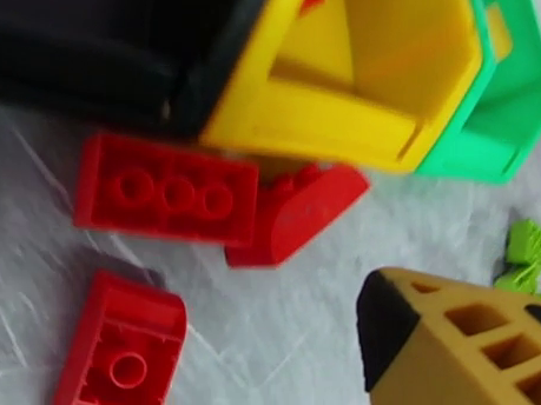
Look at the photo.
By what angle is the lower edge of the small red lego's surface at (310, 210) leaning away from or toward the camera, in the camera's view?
7° toward
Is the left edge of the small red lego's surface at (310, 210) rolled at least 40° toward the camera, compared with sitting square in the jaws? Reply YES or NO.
NO
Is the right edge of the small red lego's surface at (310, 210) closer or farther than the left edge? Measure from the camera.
farther
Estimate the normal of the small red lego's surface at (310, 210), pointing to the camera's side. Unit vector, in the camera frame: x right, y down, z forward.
x=0.61, y=-0.09, z=-0.79
